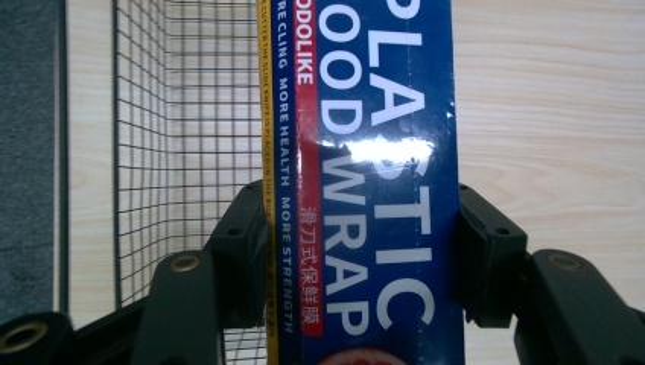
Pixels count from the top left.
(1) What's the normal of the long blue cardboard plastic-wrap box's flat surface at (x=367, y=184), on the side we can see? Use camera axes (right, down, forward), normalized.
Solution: x=0.14, y=-0.07, z=-0.99
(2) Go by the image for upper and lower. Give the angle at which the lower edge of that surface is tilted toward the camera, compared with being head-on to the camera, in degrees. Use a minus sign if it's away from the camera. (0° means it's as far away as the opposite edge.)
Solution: 4
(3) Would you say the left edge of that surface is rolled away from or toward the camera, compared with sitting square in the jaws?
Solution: toward
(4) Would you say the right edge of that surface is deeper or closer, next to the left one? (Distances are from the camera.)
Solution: deeper
